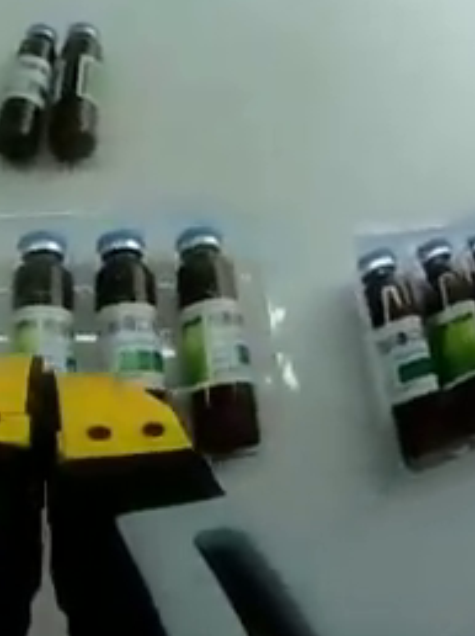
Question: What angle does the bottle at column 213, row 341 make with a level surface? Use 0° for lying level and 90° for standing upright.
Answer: 3°.

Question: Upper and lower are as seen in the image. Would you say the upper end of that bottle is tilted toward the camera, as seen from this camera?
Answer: No.

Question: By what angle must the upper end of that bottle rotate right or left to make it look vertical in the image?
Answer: Turn it right by 7°.

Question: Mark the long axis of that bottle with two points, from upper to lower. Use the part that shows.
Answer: column 197, row 226 and column 224, row 455

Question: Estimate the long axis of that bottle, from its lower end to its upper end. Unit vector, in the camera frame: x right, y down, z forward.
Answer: x=-0.16, y=-0.91, z=0.39

